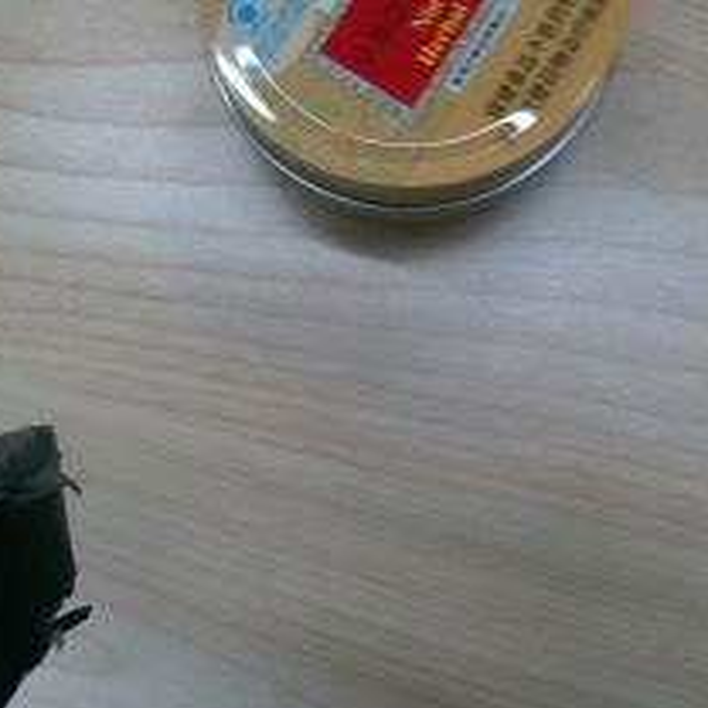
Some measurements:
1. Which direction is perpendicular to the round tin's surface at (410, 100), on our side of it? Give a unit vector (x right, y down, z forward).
(-0.07, -0.12, -0.99)
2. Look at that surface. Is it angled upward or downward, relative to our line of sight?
up
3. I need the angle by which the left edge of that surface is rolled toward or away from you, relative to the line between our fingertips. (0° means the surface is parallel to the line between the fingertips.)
3° away
